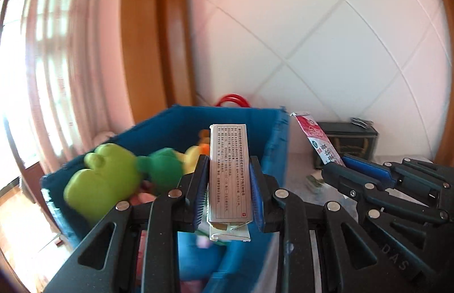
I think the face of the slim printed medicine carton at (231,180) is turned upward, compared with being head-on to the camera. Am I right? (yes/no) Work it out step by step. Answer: Normal (right, down, forward): [-0.06, -0.53, -0.84]
Result: yes
